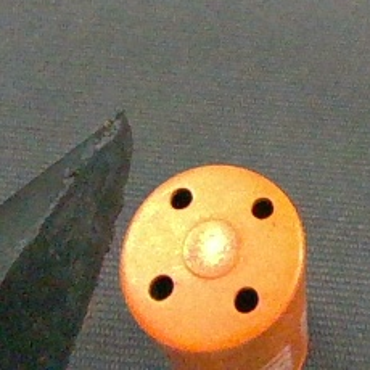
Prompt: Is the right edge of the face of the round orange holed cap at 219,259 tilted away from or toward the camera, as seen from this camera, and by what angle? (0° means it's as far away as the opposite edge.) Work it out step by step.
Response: Normal (right, down, forward): (-0.13, -0.46, -0.88)
Result: Toward by 6 degrees.

